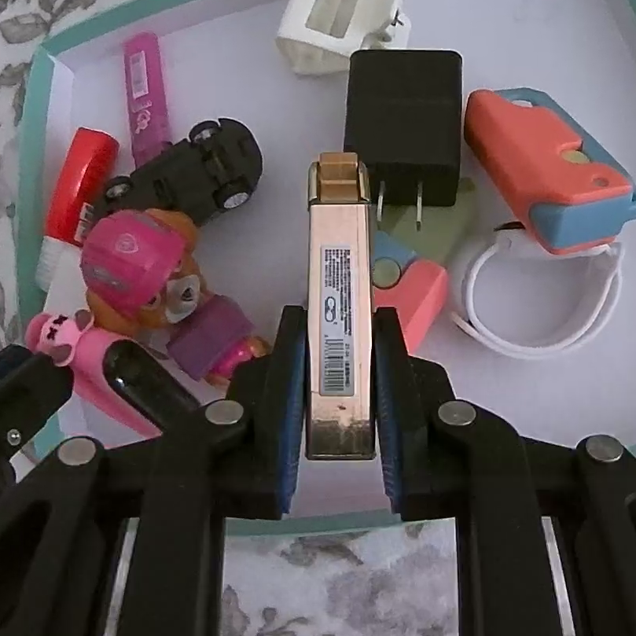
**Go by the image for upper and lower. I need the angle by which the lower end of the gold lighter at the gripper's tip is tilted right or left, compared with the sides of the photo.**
0 degrees

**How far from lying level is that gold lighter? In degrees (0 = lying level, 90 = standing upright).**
15 degrees

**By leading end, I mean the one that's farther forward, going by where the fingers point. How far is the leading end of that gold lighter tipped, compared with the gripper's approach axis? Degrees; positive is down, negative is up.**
-45

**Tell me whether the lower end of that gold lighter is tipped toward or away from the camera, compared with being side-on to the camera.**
Toward

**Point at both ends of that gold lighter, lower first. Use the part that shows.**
<339, 459> and <340, 152>

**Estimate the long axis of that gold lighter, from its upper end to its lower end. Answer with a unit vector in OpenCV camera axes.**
x=-0.02, y=0.96, z=-0.27

